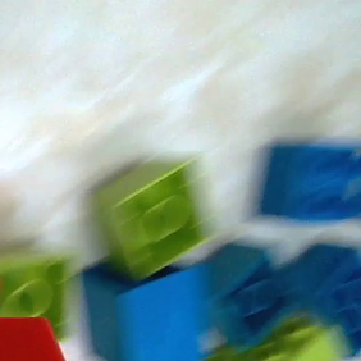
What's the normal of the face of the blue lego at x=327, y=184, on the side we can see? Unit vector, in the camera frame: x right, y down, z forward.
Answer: x=0.61, y=0.06, z=-0.79
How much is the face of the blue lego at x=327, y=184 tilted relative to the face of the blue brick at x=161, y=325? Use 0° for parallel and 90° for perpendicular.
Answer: 3 degrees.
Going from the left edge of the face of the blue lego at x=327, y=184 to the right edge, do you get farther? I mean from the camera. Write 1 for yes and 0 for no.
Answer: 1
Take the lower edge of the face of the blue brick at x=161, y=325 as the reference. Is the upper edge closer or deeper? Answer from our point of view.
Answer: Closer.
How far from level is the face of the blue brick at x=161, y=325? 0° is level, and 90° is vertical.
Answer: 2 degrees.
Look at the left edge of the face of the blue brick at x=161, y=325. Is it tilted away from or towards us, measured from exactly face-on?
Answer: Towards us.
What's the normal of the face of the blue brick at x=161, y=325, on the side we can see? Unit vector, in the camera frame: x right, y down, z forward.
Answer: x=0.64, y=0.09, z=-0.76
